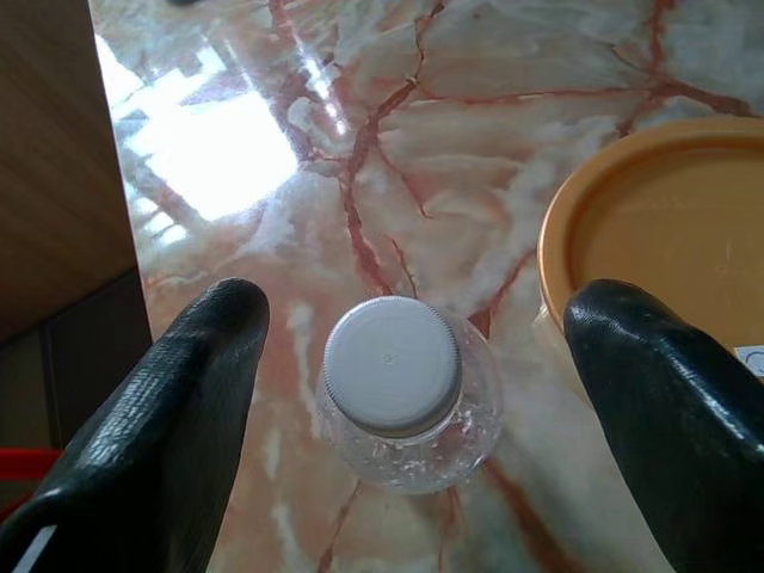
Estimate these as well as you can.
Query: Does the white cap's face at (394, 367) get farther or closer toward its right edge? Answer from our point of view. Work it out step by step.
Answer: Normal (right, down, forward): (-0.16, -0.42, -0.89)
Result: closer
